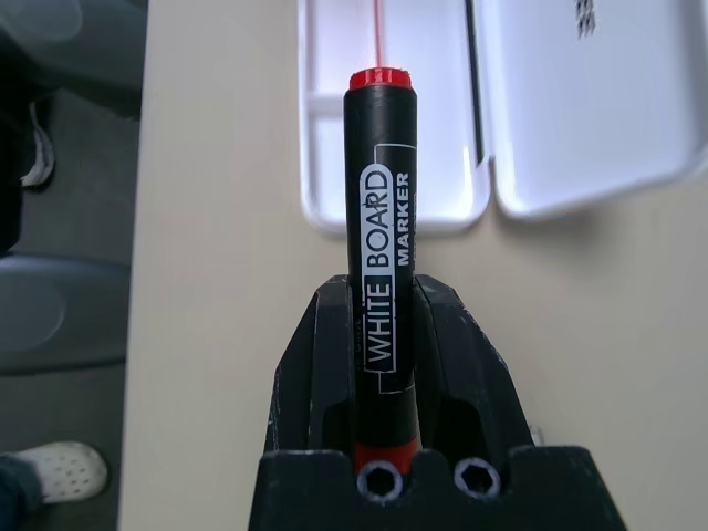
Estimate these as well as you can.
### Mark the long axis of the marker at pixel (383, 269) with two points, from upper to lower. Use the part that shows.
(375, 68) and (390, 473)

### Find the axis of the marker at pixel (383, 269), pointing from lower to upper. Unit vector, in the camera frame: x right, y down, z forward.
(-0.04, -0.99, -0.10)

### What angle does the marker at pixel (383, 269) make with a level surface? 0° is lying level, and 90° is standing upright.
13 deg

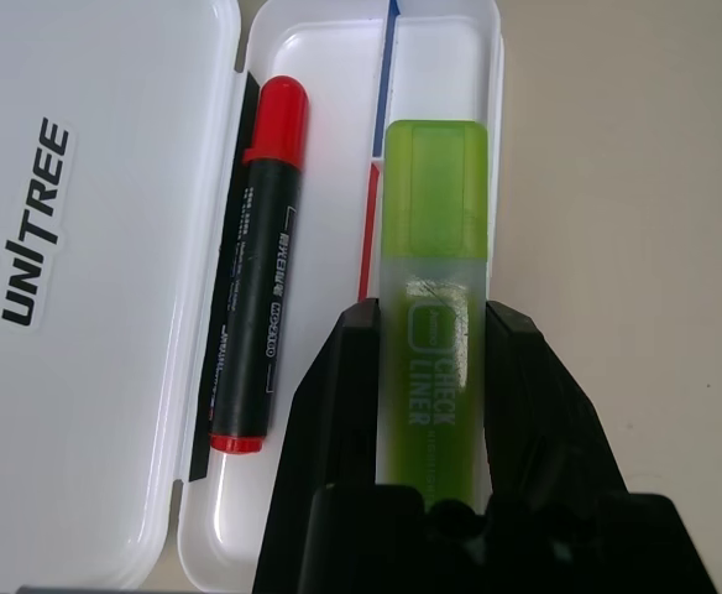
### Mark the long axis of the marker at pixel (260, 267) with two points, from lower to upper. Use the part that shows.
(236, 453) and (286, 77)

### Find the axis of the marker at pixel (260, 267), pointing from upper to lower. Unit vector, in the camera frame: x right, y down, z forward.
(-0.10, 0.98, -0.15)

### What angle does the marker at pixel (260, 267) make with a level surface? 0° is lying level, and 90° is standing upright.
1 deg

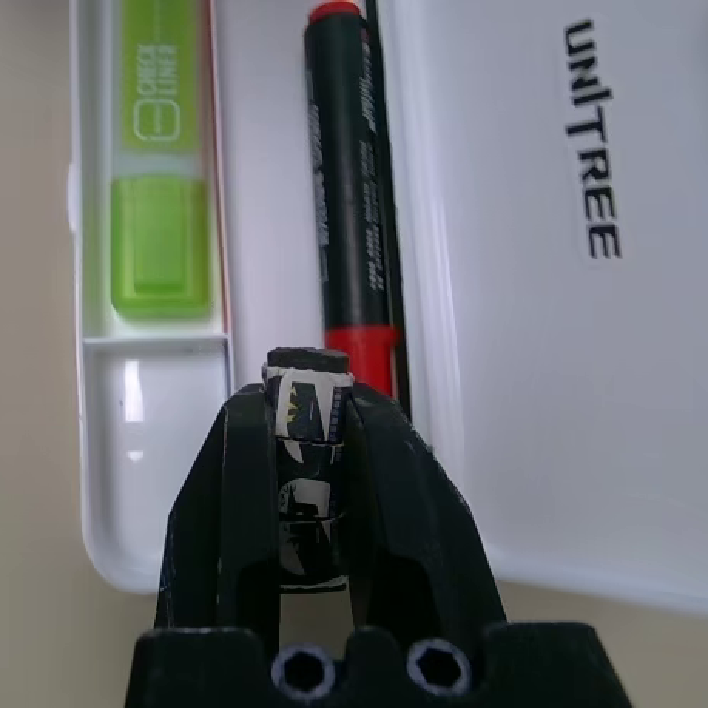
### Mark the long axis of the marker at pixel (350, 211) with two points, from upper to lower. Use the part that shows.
(334, 1) and (363, 396)

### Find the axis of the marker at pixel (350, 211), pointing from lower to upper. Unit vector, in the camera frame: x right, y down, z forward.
(-0.07, -0.99, 0.11)

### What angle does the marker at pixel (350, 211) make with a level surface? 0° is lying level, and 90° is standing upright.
1 deg

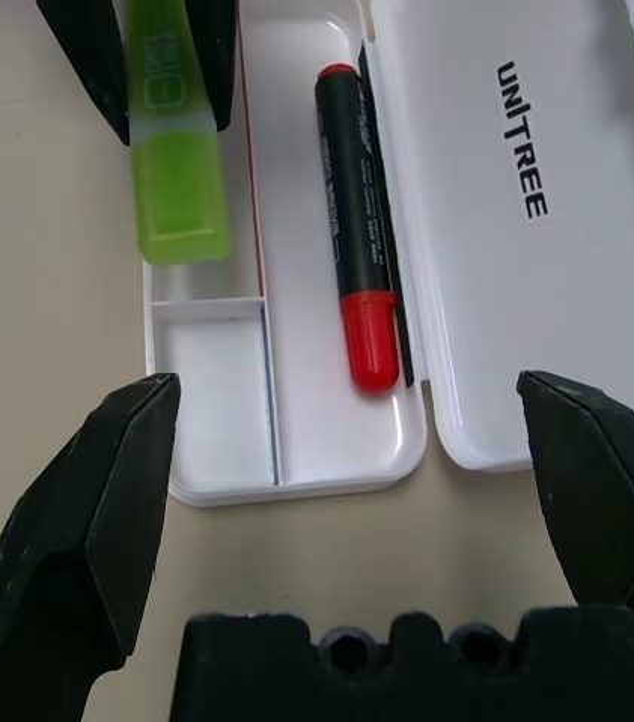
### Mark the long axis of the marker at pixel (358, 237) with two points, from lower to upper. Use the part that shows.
(380, 394) and (334, 64)

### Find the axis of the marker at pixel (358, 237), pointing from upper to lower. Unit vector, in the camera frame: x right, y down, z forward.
(0.11, 0.97, -0.23)

